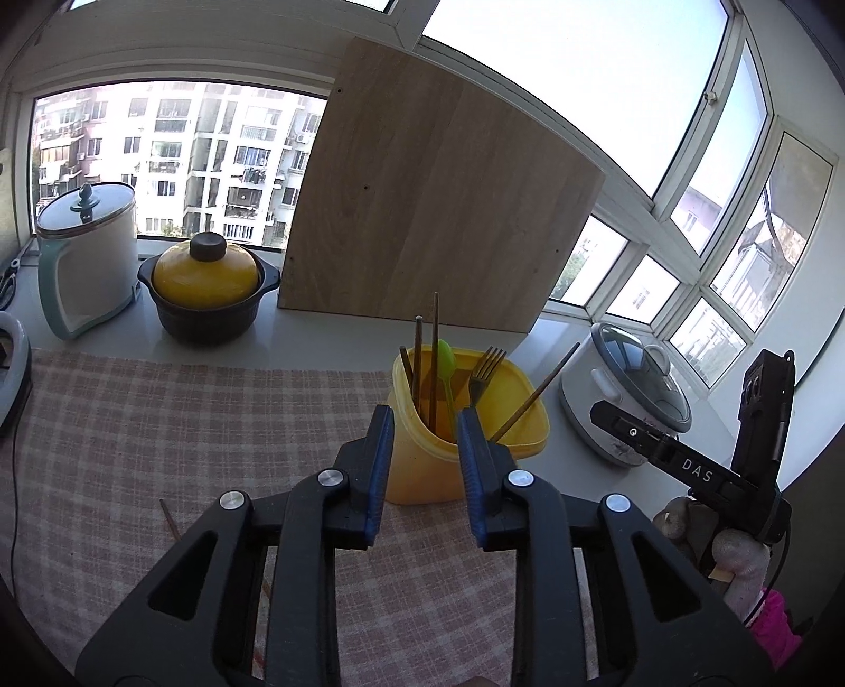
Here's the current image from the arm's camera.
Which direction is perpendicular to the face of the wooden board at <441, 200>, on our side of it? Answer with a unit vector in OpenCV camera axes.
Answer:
(0.38, 0.60, -0.71)
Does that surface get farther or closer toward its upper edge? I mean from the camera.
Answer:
Closer
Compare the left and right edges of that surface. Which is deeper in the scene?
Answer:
Right
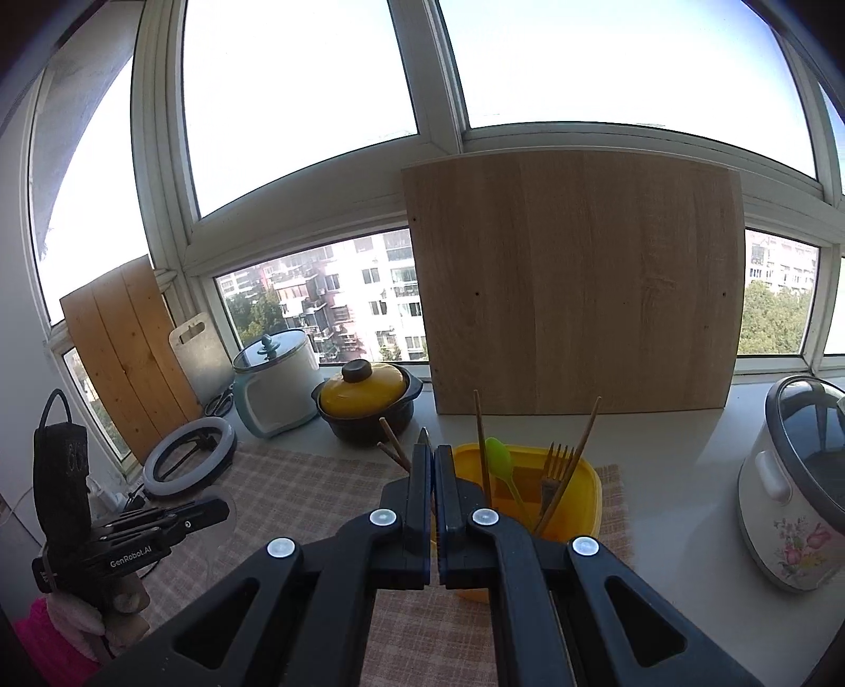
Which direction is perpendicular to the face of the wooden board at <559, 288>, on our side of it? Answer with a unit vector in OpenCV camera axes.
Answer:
(-0.29, 0.34, -0.90)
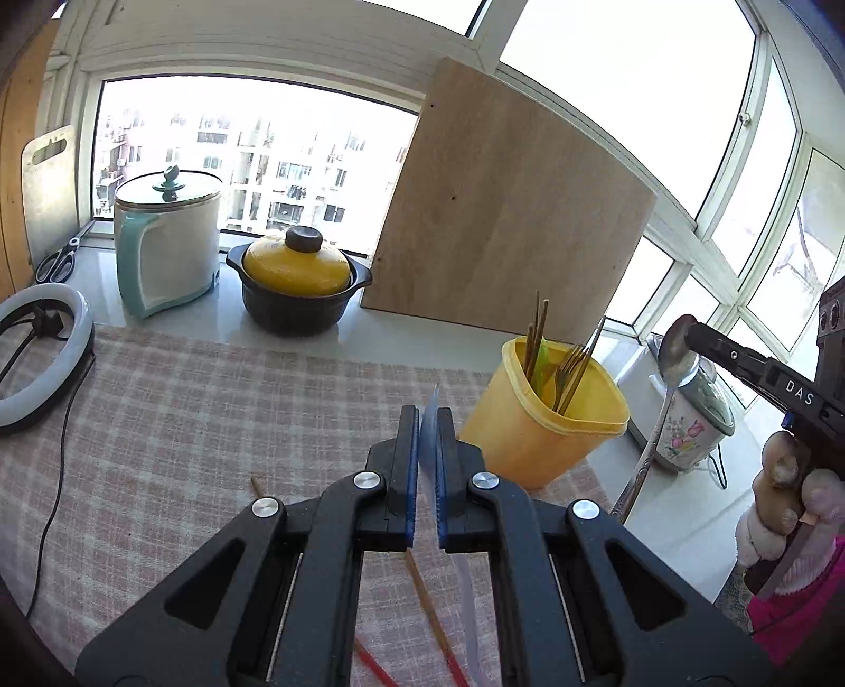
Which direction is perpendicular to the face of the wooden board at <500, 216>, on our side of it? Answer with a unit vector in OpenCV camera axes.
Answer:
(0.27, 0.56, -0.78)
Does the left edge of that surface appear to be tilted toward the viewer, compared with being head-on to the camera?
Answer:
Yes
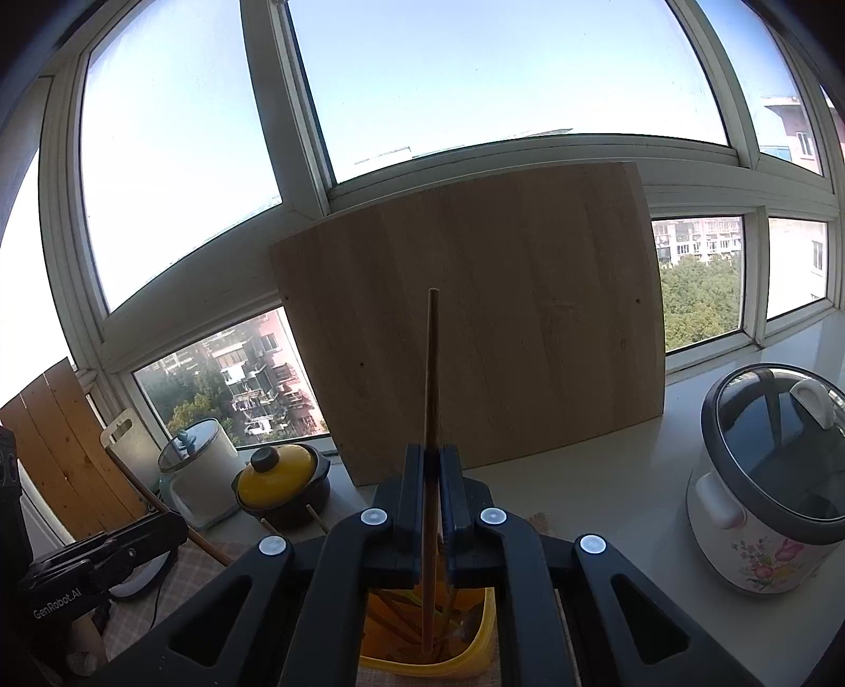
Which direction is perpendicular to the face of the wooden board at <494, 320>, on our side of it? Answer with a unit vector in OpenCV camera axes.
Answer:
(-0.07, 0.25, -0.96)
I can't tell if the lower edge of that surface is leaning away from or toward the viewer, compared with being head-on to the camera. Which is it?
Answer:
Away
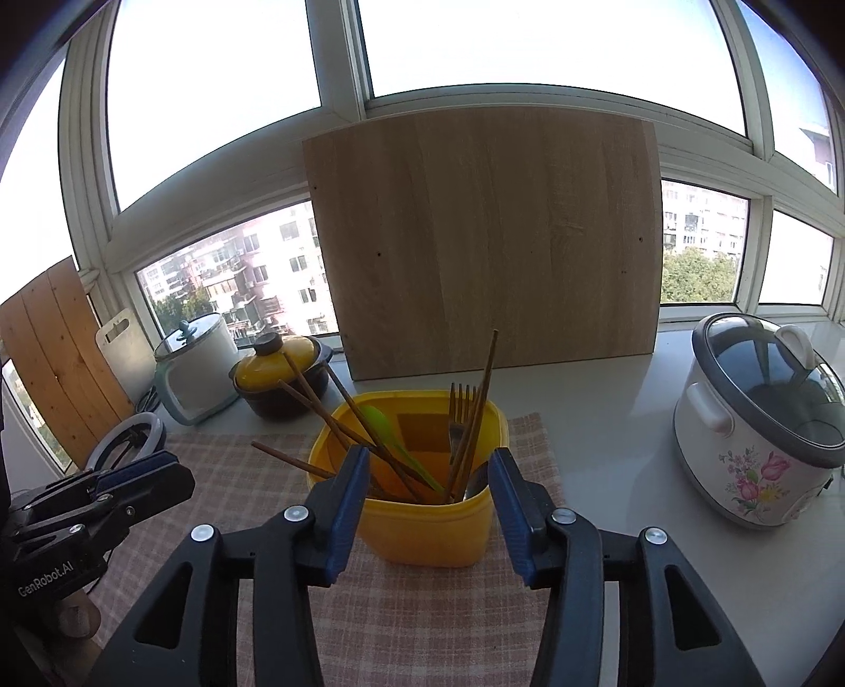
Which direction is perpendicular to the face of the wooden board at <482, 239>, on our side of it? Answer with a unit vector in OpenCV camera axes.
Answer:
(-0.08, 0.40, -0.91)
